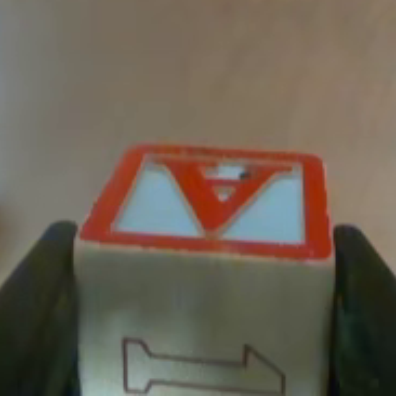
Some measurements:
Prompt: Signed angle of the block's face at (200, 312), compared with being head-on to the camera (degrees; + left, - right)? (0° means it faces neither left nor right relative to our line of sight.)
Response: 11

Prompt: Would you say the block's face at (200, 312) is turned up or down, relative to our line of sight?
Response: Down

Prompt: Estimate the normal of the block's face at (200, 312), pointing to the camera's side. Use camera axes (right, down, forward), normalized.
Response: x=-0.15, y=0.51, z=-0.85

